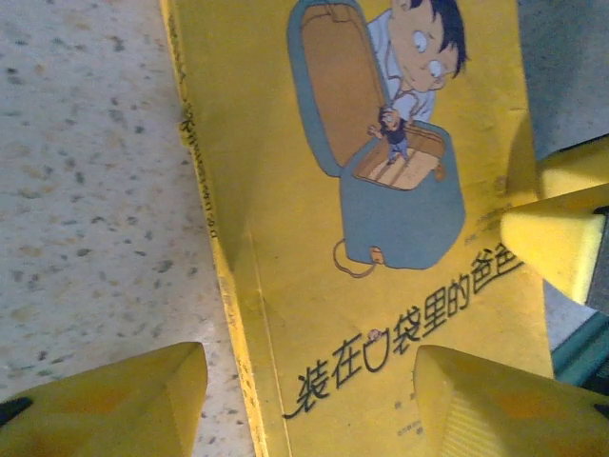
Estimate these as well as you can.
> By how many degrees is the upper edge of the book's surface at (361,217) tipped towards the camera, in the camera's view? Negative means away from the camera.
4
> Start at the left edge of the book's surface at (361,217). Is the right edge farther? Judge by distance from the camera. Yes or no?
yes
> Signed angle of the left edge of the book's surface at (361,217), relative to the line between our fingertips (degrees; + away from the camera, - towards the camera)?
-31
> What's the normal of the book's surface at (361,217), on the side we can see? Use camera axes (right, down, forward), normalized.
(0.49, 0.08, -0.87)
